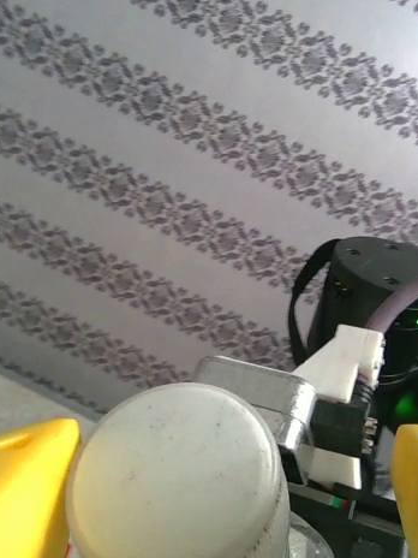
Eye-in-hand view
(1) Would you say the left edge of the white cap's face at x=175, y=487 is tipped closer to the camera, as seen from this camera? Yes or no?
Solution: No
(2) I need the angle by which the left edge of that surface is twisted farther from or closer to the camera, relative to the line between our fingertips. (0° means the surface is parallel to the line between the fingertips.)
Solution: Farther by 3 degrees
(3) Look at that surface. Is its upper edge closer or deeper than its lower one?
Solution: Deeper
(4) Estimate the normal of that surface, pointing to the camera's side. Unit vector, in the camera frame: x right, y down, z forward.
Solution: x=-0.09, y=-0.75, z=-0.66
